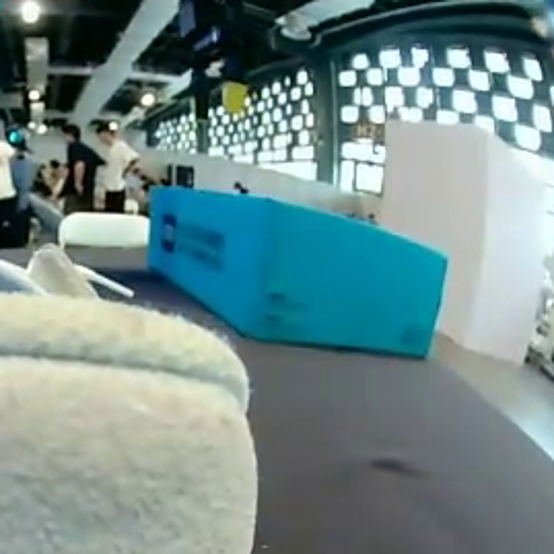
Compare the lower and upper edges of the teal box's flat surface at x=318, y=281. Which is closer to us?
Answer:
The upper edge
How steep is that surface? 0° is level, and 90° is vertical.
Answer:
89°
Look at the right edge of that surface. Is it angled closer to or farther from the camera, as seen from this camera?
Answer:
Farther from the camera
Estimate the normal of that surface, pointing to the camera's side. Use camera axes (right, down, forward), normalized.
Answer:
(0.51, 0.23, -0.83)
